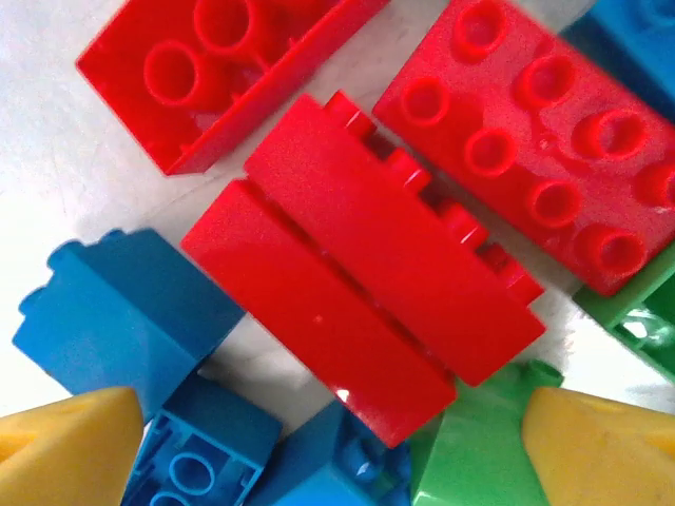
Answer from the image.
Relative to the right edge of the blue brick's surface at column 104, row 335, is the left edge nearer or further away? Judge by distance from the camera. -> Further away.
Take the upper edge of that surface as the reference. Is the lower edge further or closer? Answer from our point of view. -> Further.
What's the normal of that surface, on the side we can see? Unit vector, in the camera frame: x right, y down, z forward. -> (-0.12, 0.20, -0.97)
